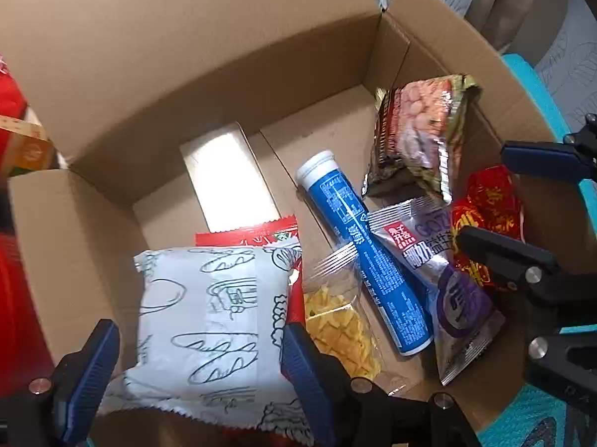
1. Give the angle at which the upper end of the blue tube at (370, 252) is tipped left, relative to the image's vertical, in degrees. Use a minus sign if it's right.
31
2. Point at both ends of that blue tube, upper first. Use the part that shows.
(307, 160) and (421, 350)
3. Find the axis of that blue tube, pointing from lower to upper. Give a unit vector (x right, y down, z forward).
[-0.55, -0.82, 0.12]
